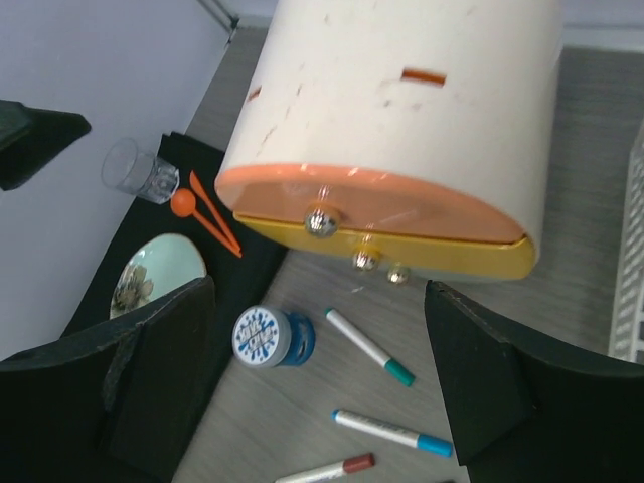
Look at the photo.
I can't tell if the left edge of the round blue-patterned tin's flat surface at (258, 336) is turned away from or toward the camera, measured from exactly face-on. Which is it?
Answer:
Away from the camera.
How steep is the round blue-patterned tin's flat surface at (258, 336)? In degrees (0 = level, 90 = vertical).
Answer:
1°.
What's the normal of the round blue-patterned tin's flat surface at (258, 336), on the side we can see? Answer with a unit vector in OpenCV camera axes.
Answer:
[-0.48, -0.27, -0.83]
